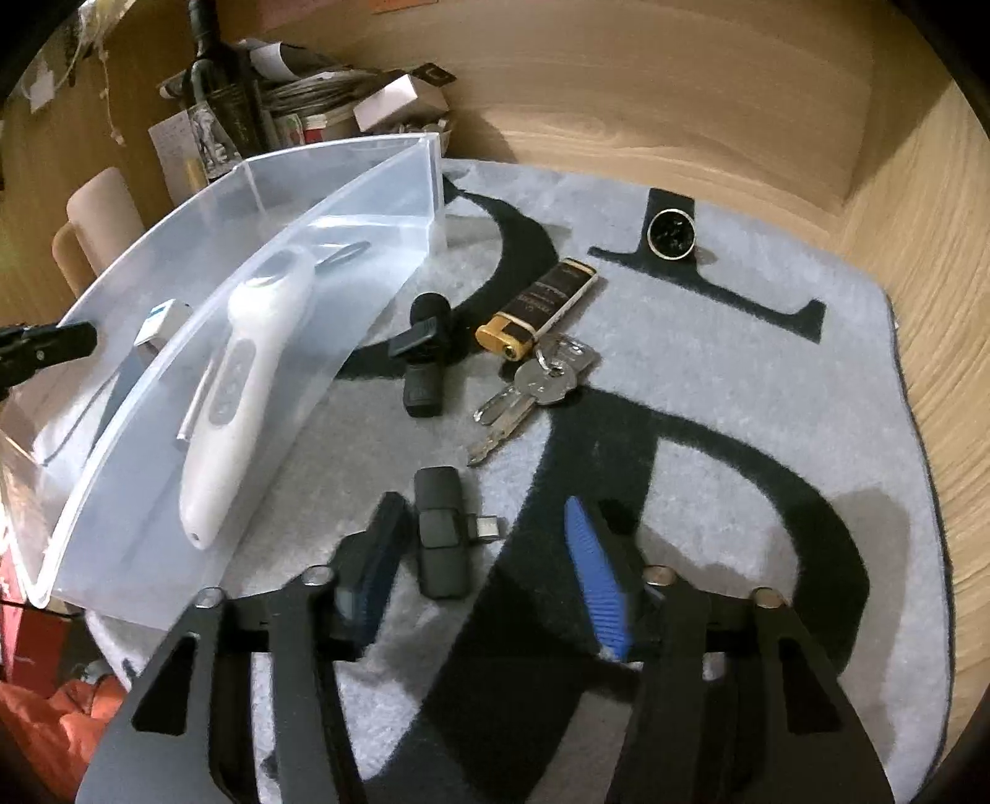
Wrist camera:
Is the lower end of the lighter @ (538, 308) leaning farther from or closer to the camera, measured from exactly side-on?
Closer.
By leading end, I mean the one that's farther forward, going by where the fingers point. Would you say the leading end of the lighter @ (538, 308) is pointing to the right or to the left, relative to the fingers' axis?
Right.
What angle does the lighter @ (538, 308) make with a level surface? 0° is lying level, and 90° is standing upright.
1 deg.
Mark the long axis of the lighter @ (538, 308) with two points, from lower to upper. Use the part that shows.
(491, 358) and (586, 260)
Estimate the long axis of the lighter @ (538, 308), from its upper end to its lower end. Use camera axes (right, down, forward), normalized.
x=-0.57, y=0.67, z=-0.48
